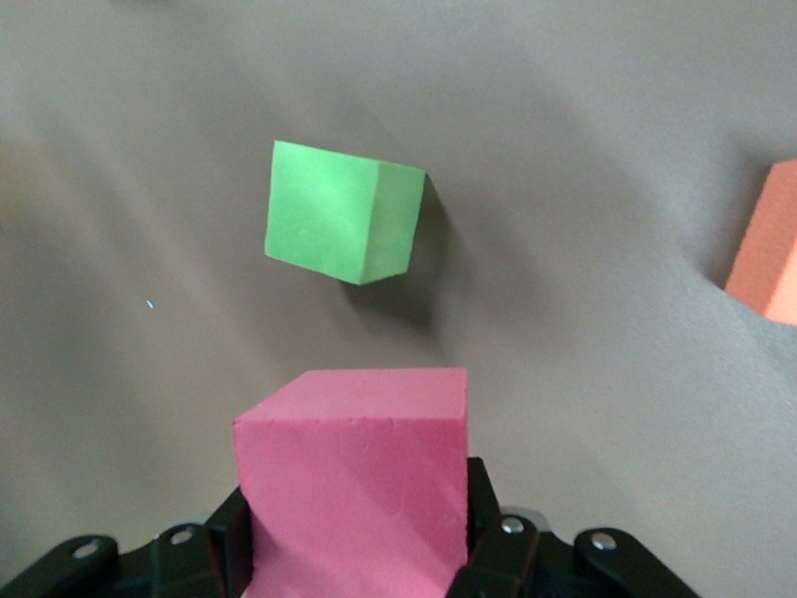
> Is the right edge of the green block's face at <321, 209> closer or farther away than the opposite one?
closer
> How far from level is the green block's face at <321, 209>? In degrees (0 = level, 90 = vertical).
1°
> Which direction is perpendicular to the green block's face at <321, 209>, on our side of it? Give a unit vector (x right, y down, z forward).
[-0.40, 0.19, -0.90]
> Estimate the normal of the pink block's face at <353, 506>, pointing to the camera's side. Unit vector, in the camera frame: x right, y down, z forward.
[-0.11, 0.13, -0.99]
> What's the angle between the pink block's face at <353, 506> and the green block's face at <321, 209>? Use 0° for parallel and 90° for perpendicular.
18°
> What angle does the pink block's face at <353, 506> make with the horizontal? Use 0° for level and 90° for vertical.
18°
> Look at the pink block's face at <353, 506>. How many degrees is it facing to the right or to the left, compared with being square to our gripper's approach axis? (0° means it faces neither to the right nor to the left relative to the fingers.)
left by 6°
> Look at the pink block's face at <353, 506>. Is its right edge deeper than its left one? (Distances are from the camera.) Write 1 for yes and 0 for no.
0
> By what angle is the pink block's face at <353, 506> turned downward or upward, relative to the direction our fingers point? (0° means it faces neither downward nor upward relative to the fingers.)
down by 1°
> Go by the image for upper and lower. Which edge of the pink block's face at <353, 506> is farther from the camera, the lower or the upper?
lower
